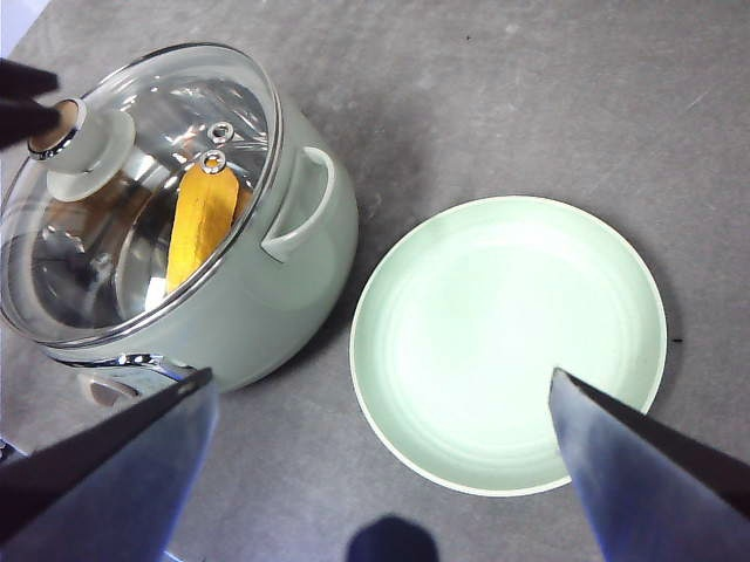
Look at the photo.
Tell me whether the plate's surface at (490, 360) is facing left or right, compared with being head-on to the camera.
left
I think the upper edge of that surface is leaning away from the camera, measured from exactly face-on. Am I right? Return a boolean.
true
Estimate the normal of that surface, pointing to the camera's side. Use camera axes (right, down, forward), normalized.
[-0.40, -0.40, -0.83]
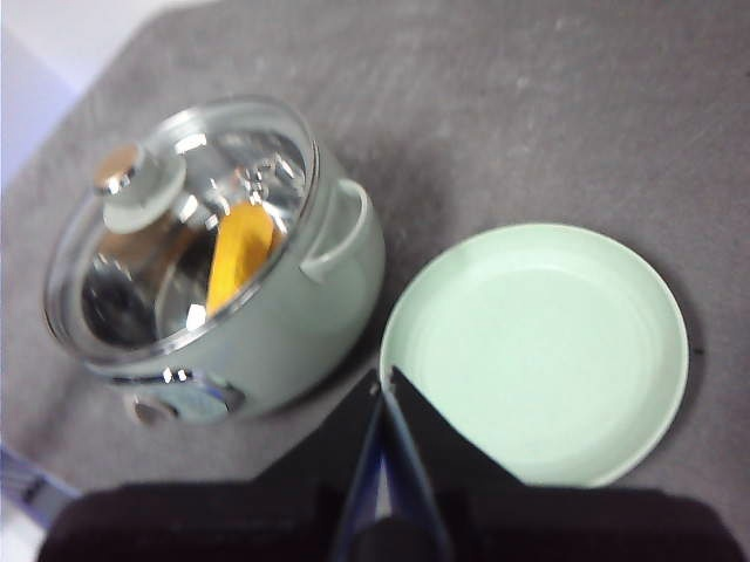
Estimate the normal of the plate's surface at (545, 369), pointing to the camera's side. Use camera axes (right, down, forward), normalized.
[-0.42, -0.48, -0.77]
